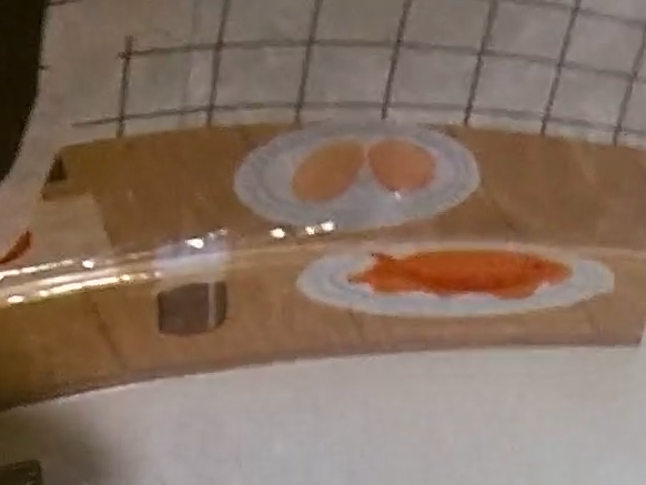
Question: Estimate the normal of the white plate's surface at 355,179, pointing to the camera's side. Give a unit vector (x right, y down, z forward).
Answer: x=0.18, y=0.23, z=-0.96

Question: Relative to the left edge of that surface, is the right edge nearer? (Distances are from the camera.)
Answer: No.

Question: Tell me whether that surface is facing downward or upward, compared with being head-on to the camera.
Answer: Down.

